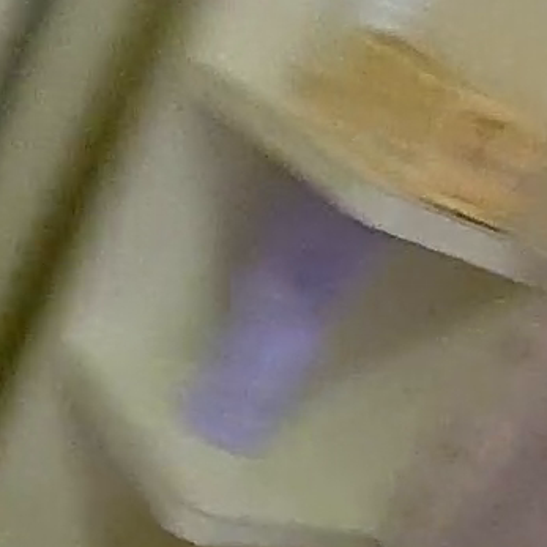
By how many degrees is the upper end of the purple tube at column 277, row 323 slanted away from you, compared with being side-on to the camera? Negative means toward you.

-9

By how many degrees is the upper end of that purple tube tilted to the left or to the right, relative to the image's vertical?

24 degrees right

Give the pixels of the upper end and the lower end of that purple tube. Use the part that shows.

column 332, row 197 and column 220, row 447

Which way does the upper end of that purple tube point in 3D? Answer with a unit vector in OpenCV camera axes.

x=0.41, y=-0.91, z=-0.12

